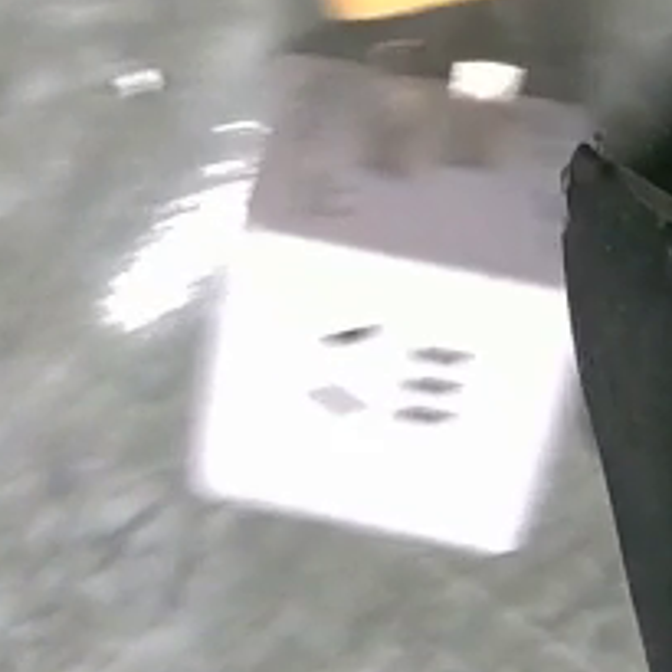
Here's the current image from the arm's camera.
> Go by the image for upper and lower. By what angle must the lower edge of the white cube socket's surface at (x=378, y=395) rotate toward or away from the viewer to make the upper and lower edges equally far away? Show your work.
Normal (right, down, forward): [-0.14, 0.62, -0.77]
Result: turn it toward the viewer by 41 degrees
